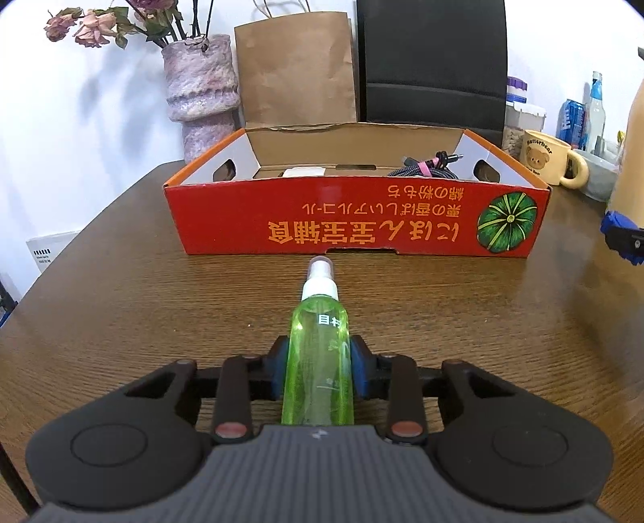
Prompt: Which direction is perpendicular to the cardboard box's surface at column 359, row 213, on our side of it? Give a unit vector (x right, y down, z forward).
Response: (-0.07, 0.63, -0.78)

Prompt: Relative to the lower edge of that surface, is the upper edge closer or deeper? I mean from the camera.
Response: Closer

